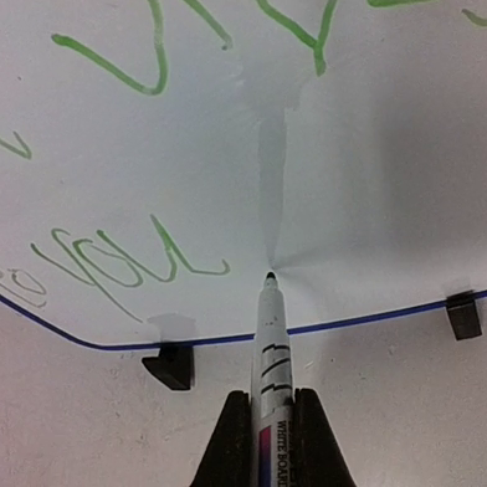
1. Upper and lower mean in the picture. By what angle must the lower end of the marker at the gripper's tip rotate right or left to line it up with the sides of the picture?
0 degrees
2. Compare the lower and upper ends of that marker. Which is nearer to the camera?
the lower end
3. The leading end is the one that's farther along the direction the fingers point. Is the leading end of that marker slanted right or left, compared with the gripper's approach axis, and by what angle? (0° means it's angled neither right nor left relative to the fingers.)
0 degrees
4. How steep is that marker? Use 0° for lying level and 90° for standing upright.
43 degrees
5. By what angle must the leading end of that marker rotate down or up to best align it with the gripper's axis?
turn it up by 9 degrees
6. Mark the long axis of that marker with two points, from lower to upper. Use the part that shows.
(272, 486) and (271, 272)
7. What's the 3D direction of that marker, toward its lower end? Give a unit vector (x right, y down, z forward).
[-0.06, 0.41, -0.91]
